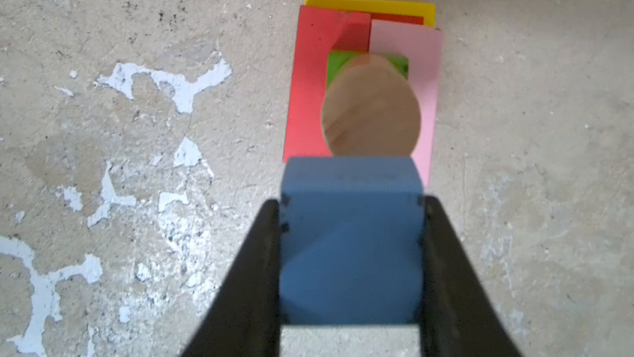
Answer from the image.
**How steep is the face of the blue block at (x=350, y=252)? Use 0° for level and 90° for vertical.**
3°

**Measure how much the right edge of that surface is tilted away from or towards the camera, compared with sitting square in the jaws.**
0°

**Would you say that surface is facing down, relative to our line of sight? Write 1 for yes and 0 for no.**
1

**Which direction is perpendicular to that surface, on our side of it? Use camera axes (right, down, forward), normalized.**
x=-0.05, y=0.33, z=-0.94

